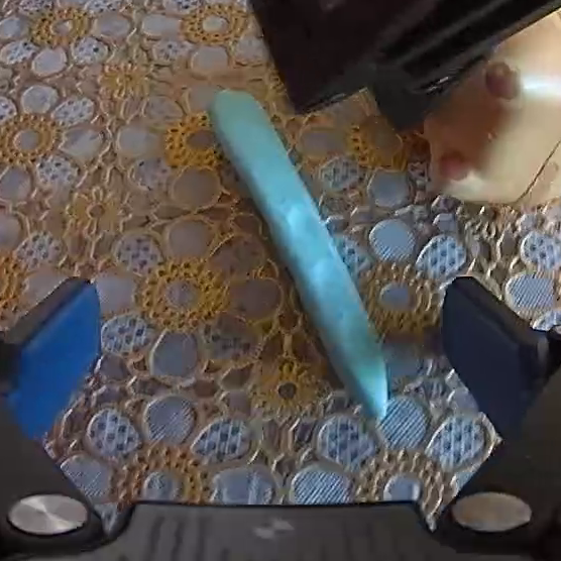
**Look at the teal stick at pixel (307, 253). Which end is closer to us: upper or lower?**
lower

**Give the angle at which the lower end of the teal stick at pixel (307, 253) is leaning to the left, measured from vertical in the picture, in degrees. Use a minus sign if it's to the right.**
-27

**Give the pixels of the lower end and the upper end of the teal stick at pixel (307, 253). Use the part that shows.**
(389, 416) and (225, 89)

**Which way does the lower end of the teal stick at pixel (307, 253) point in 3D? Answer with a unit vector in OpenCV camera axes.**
x=0.38, y=0.82, z=-0.44

